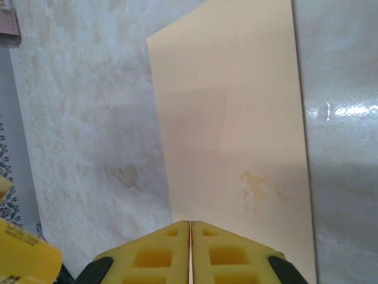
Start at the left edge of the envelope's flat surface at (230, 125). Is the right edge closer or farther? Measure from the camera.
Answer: Closer.
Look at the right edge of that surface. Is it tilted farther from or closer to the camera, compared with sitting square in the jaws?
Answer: Closer to the camera.
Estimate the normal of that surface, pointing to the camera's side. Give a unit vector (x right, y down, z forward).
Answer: [-0.71, 0.15, -0.69]
